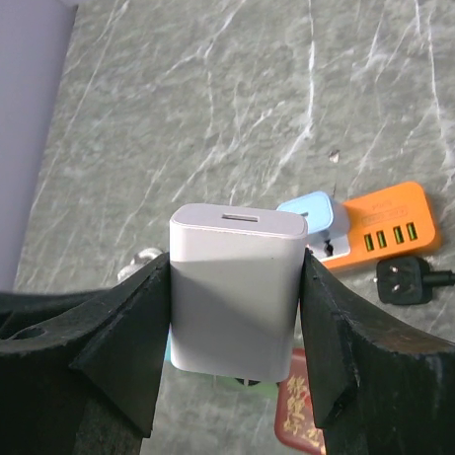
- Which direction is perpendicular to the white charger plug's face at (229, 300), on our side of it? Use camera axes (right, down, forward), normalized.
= x=-0.15, y=0.32, z=-0.93
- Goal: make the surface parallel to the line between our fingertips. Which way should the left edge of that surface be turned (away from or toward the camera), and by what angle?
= Turn it 5° toward the camera
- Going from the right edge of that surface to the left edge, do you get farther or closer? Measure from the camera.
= Farther
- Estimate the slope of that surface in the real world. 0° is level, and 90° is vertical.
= 39°
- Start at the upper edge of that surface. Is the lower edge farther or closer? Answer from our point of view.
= Farther
